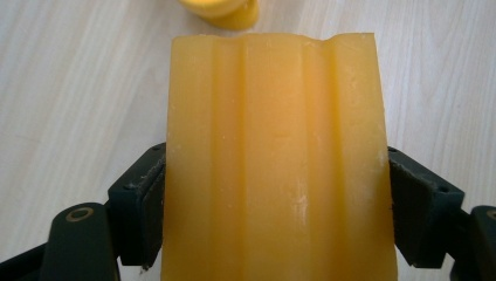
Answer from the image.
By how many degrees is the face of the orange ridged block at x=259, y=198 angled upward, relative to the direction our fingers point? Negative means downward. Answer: 26
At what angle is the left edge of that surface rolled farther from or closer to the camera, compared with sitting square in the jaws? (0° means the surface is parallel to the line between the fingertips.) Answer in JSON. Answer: {"direction": "farther", "degrees": 1}
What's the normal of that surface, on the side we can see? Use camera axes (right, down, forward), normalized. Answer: [-0.02, -0.14, -0.99]
